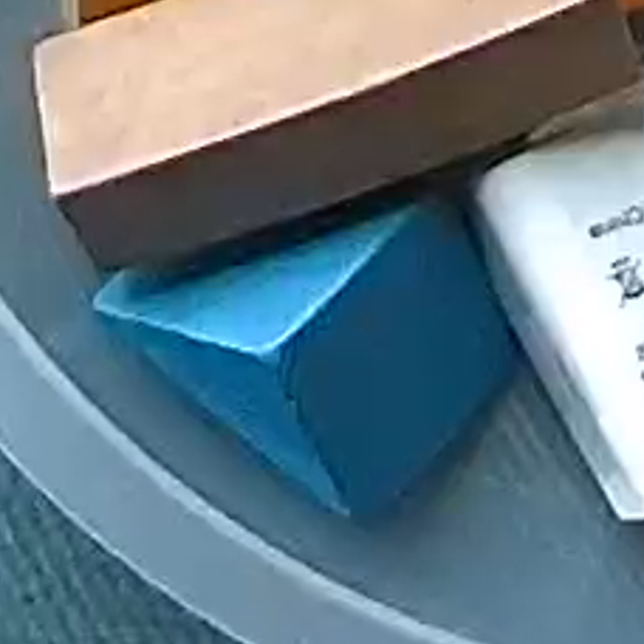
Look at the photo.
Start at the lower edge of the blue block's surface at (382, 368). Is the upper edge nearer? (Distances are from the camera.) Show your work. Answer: Normal (right, down, forward): (0.70, 0.22, -0.68)
Result: yes
